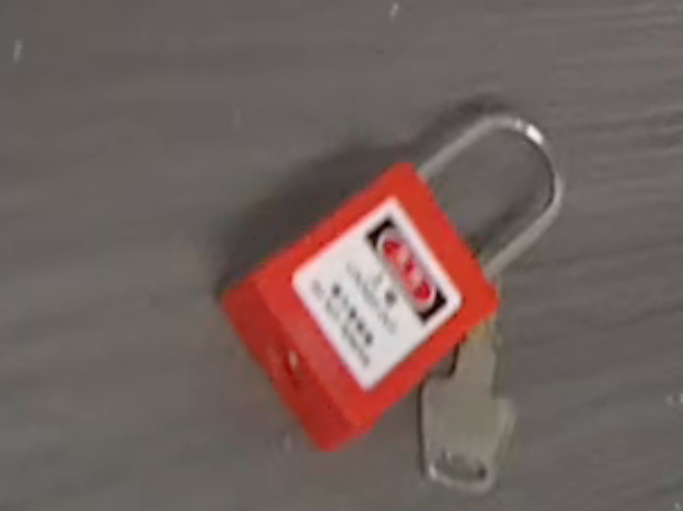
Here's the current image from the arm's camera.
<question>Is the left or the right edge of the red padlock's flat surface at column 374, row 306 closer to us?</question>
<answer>left</answer>
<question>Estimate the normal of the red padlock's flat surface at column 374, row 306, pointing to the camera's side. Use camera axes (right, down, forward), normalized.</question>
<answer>(0.40, -0.28, -0.87)</answer>
